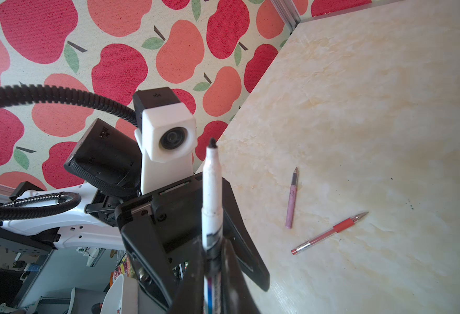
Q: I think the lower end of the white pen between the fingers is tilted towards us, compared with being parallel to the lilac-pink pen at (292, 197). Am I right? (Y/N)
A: N
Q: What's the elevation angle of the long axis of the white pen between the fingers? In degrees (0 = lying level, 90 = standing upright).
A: 35 deg
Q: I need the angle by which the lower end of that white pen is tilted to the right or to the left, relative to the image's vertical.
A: right by 1 deg
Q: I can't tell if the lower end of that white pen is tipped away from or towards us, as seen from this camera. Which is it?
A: away
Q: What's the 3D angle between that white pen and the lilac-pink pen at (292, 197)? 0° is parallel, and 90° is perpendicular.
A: 40 deg
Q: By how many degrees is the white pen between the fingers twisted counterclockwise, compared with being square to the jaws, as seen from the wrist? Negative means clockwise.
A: 1
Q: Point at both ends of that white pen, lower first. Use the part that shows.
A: (214, 313) and (210, 138)
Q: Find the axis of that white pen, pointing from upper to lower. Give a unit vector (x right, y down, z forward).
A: (-0.01, 0.96, 0.28)
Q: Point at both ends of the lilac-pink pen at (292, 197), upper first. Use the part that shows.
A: (296, 166) and (288, 228)
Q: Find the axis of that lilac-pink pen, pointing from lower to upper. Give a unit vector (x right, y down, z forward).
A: (0.27, -0.90, 0.36)
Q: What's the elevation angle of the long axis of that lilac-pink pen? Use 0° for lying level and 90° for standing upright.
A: 1 deg
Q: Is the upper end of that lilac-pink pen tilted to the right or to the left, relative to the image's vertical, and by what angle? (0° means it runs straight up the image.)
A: right by 8 deg
